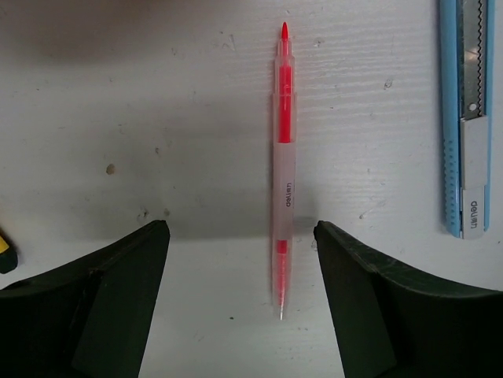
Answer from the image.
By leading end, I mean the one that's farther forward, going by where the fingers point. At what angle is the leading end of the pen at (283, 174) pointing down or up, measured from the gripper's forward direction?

64° up

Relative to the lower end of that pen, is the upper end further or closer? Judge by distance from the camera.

Closer

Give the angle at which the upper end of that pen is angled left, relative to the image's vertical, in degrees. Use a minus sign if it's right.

-1

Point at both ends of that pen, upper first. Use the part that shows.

(285, 23) and (281, 318)

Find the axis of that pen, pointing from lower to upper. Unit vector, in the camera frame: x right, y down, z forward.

x=-0.03, y=-0.91, z=-0.41

